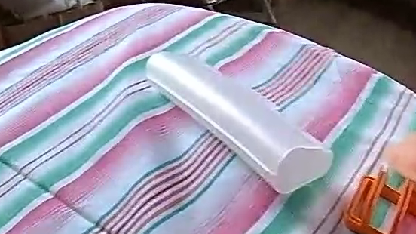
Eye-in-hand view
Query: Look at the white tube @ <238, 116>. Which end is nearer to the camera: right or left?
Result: The right end.
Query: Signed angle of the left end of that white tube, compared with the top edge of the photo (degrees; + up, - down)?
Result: 38
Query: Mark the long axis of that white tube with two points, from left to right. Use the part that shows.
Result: <150, 56> and <318, 185>
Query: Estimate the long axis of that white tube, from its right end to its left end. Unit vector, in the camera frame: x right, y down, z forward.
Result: [-0.59, -0.44, 0.68]
